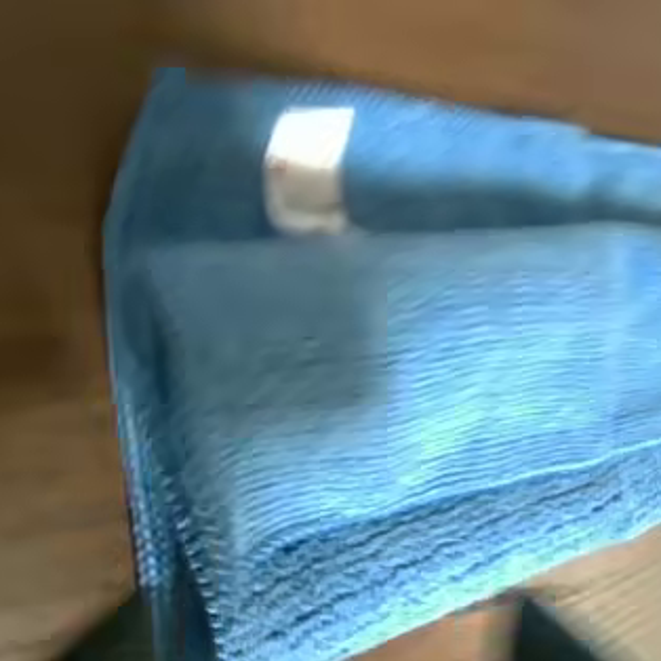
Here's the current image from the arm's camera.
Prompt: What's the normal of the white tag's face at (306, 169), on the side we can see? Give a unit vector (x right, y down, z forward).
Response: (0.58, 0.07, -0.81)

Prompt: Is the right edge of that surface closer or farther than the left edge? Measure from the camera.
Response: farther

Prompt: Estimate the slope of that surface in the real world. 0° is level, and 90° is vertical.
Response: 2 deg

